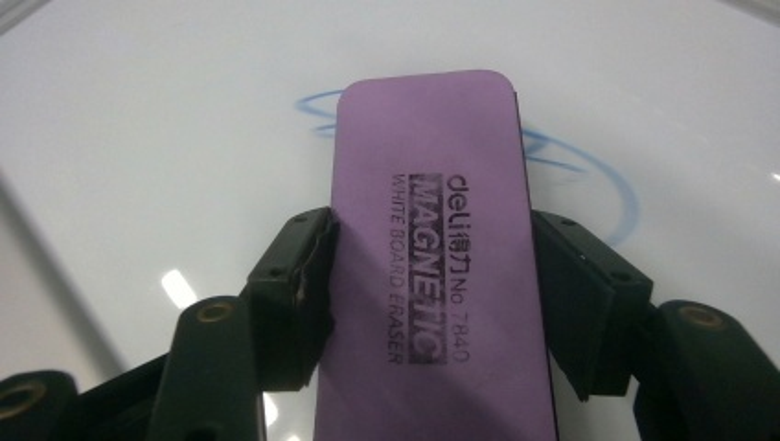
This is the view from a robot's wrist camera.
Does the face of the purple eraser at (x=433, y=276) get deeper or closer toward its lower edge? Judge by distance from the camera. Closer
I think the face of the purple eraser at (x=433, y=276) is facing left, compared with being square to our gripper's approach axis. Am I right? Yes
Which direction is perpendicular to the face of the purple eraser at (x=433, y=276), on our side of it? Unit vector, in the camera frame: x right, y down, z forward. (-0.11, -0.31, -0.94)
